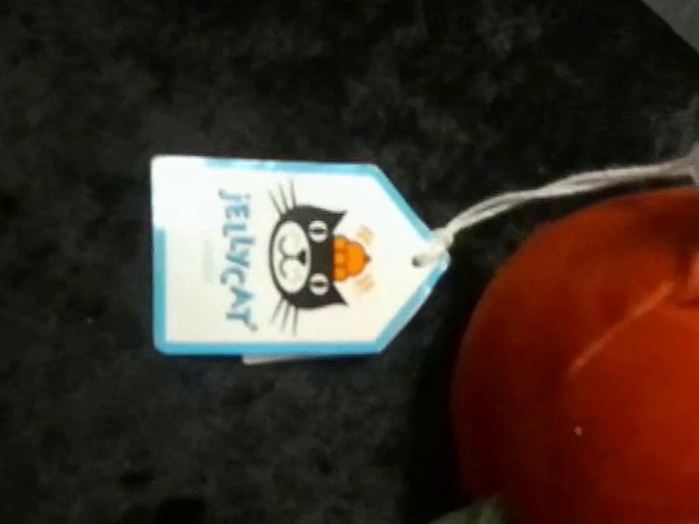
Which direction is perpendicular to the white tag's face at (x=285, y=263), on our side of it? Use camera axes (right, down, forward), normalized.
[0.48, -0.09, -0.87]
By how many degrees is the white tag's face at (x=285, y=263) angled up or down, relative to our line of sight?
6° up
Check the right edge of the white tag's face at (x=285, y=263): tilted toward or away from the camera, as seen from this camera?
away
